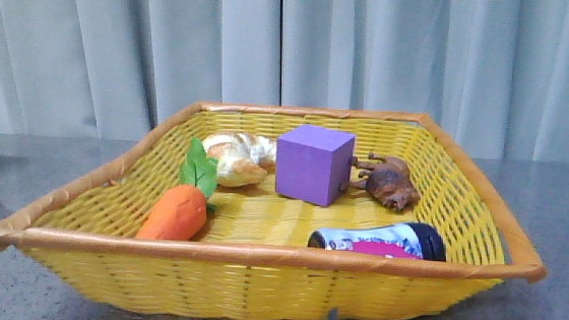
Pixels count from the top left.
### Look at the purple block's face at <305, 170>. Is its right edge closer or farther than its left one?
closer

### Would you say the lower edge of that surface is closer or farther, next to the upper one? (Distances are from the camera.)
farther

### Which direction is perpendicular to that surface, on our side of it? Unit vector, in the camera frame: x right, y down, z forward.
[-0.48, 0.31, -0.82]

